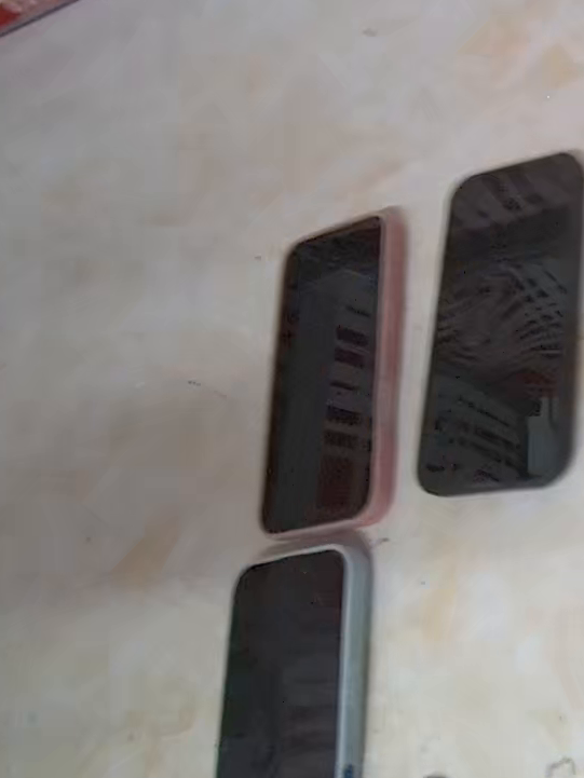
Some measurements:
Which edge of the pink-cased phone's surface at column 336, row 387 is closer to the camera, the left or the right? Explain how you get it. Normal (right, down, forward): x=-0.76, y=-0.26, z=-0.59
Result: right
